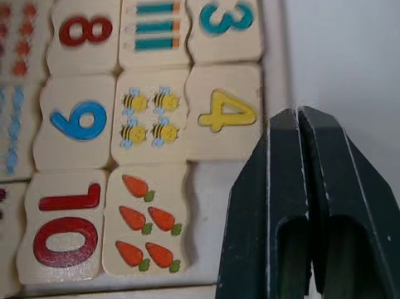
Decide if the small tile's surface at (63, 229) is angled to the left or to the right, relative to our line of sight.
Left.
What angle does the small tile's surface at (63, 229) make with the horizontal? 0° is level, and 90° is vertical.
1 degree.
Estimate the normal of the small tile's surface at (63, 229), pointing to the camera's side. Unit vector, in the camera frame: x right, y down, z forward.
[-0.21, -0.12, -0.97]
